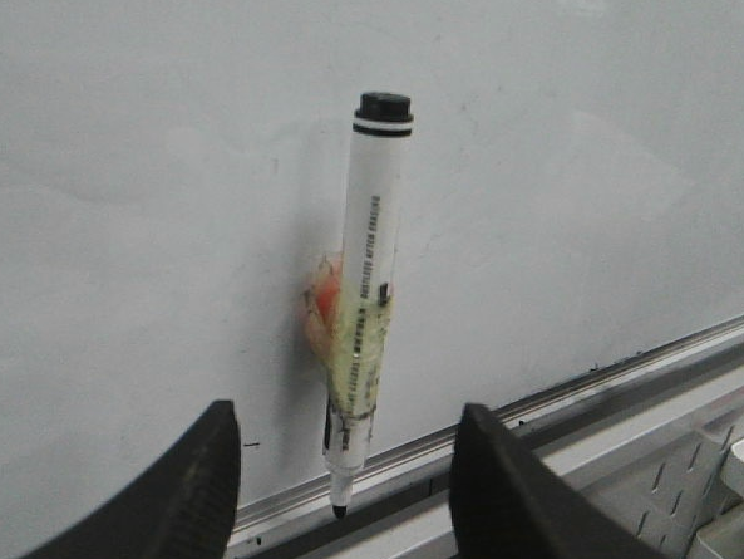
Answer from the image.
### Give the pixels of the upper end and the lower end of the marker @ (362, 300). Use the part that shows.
(383, 92) and (340, 517)

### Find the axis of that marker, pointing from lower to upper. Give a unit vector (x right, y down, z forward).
x=0.10, y=-0.90, z=-0.43

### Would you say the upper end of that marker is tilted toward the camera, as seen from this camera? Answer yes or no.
yes

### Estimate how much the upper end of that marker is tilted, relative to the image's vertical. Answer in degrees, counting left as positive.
-6

